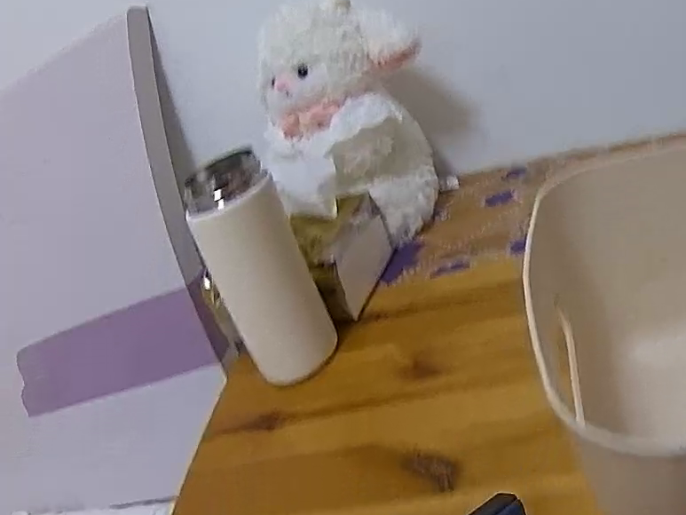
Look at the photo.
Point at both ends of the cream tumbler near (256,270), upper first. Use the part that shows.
(211,161) and (308,377)
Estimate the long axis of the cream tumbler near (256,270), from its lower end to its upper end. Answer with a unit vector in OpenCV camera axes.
(-0.36, -0.84, -0.41)
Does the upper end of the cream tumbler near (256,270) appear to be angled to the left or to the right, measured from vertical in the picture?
to the left
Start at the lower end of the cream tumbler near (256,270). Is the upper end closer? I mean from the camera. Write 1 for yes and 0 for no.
1
